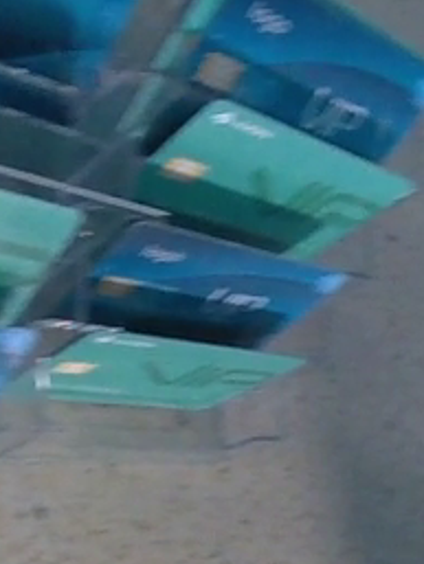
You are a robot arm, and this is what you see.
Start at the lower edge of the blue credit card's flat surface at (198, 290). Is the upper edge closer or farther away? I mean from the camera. closer
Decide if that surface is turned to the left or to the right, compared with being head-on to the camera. to the right
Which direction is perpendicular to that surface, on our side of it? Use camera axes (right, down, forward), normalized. (0.31, 0.80, -0.51)
